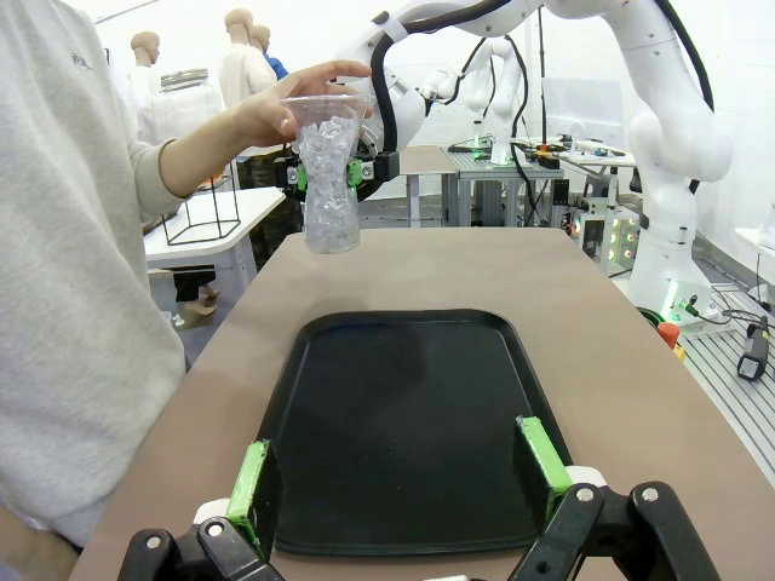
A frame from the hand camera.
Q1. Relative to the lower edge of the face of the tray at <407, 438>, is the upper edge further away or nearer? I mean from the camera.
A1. Further away

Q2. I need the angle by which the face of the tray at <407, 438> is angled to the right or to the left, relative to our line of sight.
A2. 1° left

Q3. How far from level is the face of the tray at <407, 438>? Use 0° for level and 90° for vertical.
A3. 0°

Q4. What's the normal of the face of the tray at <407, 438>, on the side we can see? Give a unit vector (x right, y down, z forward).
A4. x=-0.04, y=-0.90, z=-0.44

